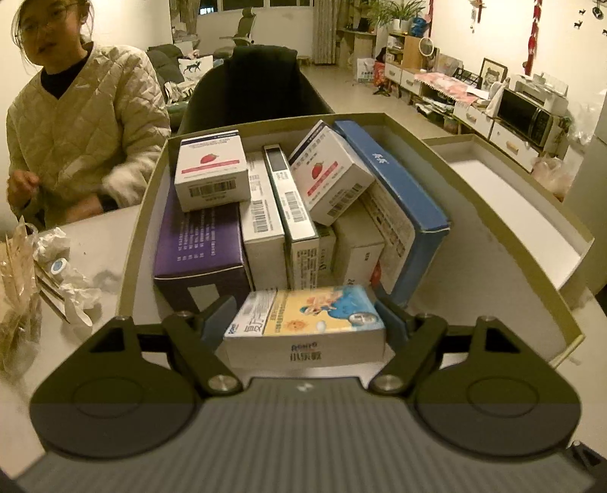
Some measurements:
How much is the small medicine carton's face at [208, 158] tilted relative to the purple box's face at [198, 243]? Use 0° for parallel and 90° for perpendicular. 4 degrees
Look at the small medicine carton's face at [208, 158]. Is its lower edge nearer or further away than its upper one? Nearer
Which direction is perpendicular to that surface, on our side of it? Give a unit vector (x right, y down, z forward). x=0.07, y=-0.66, z=-0.75
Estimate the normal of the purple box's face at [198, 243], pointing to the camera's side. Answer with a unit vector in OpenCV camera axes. x=0.01, y=-0.64, z=-0.77
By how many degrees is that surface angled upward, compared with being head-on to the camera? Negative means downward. 42
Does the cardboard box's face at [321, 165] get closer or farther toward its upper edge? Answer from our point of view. Farther
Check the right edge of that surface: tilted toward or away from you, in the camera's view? Toward
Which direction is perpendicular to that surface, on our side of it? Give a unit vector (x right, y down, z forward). x=-0.73, y=-0.27, z=-0.63
